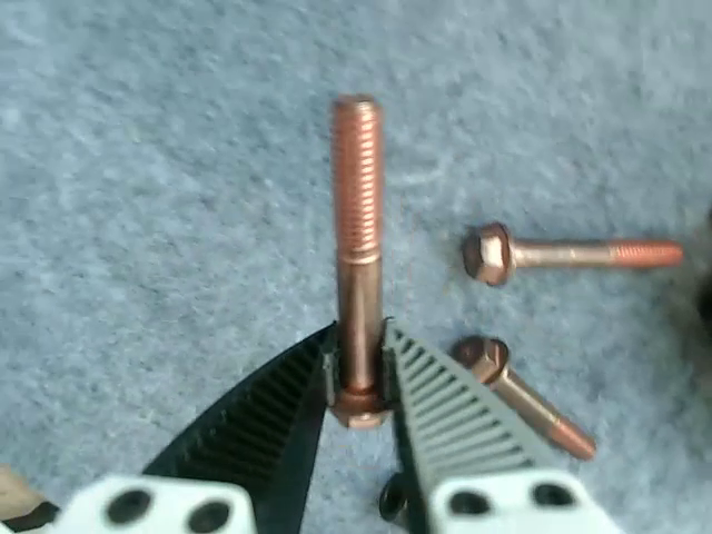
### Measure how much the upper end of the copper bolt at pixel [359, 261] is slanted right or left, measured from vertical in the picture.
left by 1°

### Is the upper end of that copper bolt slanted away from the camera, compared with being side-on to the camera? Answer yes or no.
no

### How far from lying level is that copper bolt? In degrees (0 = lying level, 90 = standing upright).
1°

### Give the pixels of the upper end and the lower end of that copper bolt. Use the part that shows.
[357, 95] and [361, 426]

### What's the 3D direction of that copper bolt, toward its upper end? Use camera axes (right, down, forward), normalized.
[-0.01, -0.95, -0.31]

